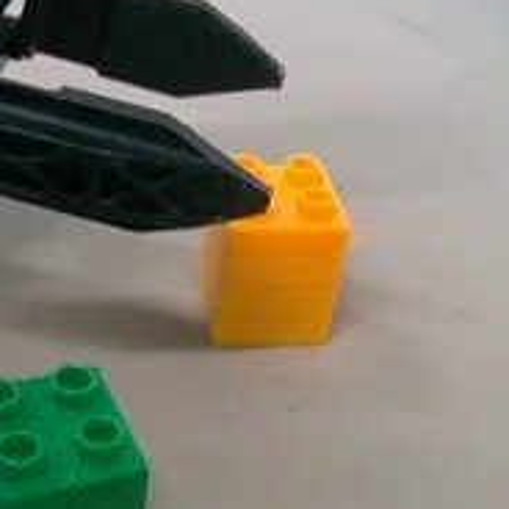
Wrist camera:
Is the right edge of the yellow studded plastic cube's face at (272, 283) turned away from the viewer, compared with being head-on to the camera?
Yes.
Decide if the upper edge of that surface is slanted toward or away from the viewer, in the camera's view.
Toward the viewer.
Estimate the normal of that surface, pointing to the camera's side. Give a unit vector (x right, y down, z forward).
(0.17, 0.57, -0.81)
